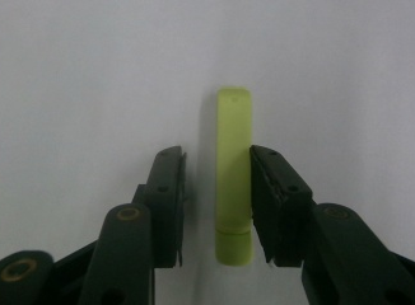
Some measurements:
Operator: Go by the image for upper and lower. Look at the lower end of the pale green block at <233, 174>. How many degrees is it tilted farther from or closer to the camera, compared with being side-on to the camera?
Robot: 10° closer
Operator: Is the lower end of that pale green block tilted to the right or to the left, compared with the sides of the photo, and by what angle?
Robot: 0°
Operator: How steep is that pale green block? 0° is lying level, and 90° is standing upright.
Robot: 3°
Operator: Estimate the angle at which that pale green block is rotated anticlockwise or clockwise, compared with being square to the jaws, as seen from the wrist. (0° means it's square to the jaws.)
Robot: 2° clockwise
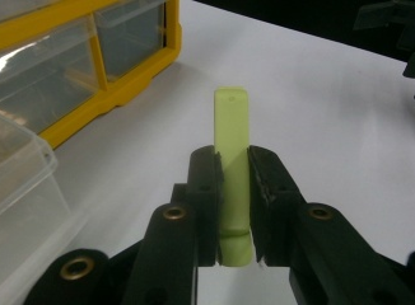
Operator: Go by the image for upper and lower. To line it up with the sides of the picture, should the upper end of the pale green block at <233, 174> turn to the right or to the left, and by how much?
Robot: turn it 2° right
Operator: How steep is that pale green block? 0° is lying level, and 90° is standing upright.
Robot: 33°
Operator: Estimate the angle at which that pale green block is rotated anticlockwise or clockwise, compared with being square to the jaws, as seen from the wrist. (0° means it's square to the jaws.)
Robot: 2° anticlockwise
